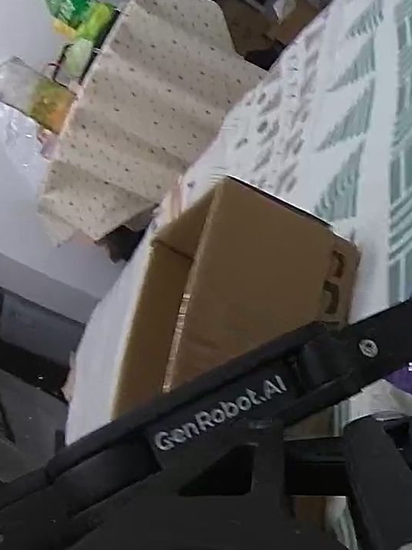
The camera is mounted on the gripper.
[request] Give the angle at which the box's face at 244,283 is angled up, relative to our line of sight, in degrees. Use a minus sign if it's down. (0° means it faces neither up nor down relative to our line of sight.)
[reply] 12
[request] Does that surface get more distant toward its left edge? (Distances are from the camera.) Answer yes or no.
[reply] No.
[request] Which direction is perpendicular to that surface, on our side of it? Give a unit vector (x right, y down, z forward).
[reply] [0.26, -0.21, -0.94]
